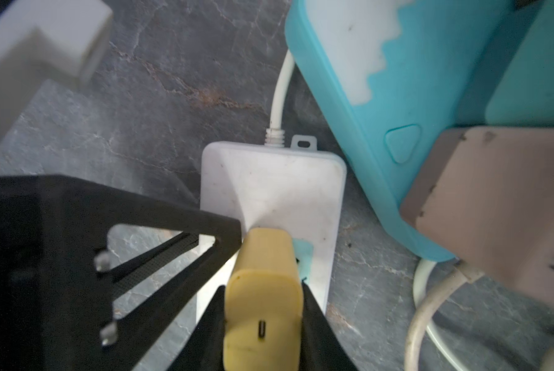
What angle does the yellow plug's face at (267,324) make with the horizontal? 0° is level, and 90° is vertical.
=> 9°.
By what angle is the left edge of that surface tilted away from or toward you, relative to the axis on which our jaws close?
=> Away from me by 3°.
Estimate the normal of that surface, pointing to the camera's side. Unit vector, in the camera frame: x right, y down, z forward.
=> x=0.04, y=0.07, z=-1.00
